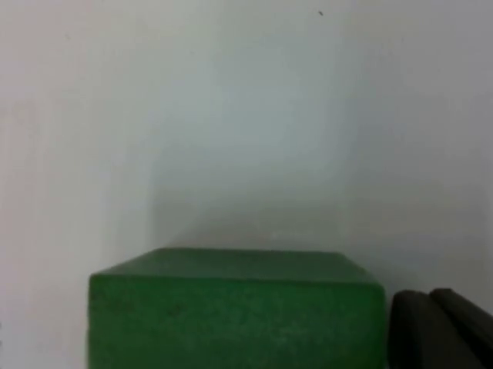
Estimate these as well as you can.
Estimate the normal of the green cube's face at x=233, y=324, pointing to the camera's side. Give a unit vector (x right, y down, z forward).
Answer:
x=-0.07, y=-0.14, z=-0.99
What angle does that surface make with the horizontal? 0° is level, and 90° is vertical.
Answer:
3°
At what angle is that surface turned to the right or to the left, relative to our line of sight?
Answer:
left by 6°
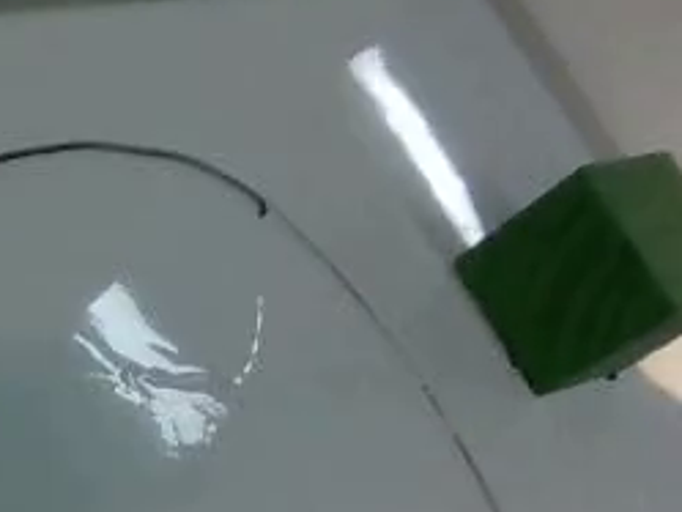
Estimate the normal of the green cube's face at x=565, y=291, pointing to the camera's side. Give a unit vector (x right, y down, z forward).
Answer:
x=-0.57, y=0.15, z=-0.81
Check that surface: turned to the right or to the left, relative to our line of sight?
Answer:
left
